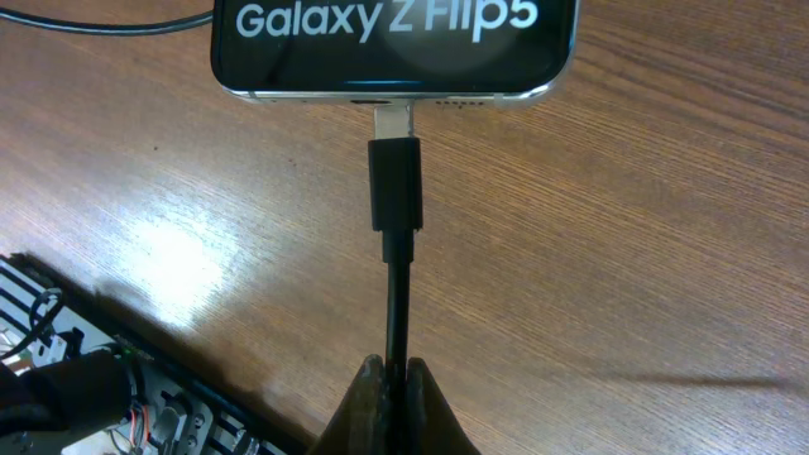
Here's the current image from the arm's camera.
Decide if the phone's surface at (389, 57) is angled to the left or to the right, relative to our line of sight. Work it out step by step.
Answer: Normal (right, down, forward): (-0.24, 0.05, -0.97)
Result: To the left
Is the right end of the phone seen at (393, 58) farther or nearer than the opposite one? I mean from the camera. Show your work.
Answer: Ends: right (572, 60); left (211, 58)
Axis, left to right (right, down, forward): (0.97, 0.11, -0.23)
Result: Nearer
